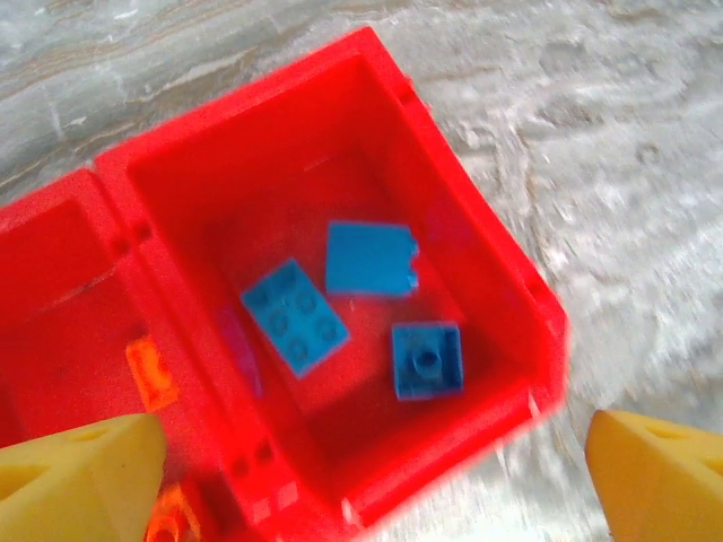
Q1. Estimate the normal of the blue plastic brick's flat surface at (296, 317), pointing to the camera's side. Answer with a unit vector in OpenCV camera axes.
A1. x=0.02, y=-0.15, z=-0.99

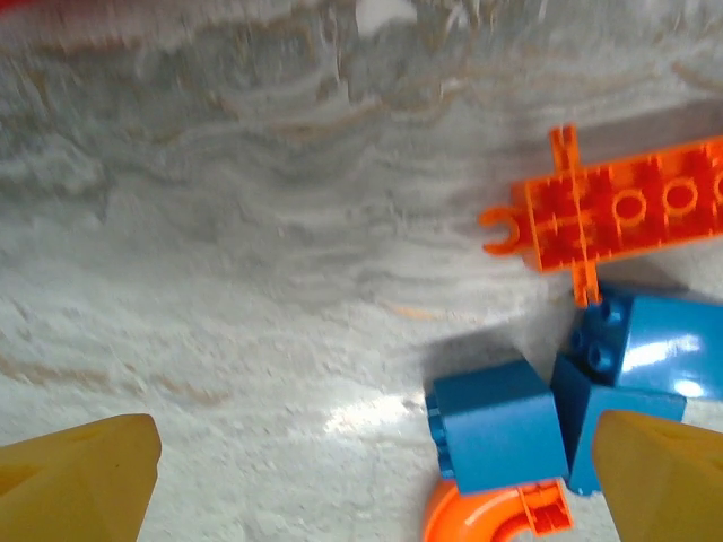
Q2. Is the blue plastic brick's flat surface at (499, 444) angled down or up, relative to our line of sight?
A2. Down

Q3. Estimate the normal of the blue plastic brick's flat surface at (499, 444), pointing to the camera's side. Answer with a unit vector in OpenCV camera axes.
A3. x=-0.09, y=0.19, z=-0.98

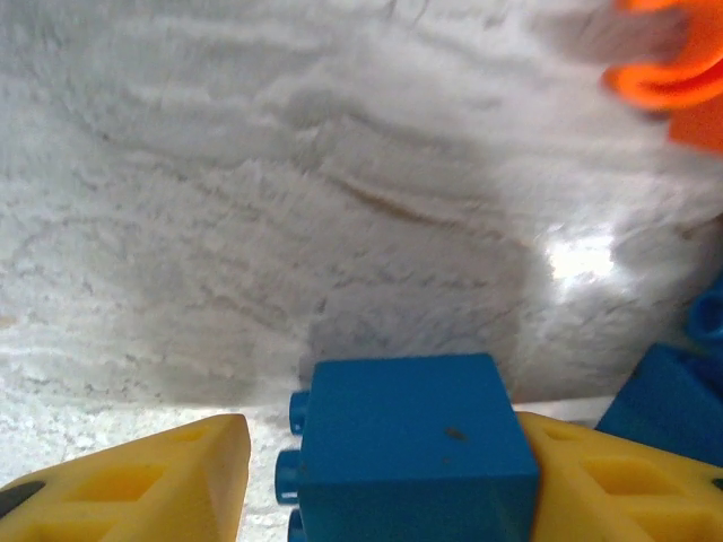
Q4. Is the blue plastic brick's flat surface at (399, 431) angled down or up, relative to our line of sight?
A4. Up

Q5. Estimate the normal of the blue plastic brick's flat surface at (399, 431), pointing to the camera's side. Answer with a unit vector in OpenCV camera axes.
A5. x=-0.04, y=-0.92, z=-0.39

